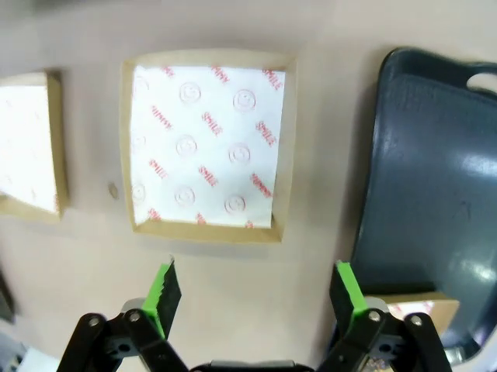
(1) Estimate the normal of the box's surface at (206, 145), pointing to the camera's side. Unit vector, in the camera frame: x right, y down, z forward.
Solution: [-0.06, 0.32, -0.95]
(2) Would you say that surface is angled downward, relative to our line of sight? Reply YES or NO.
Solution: YES
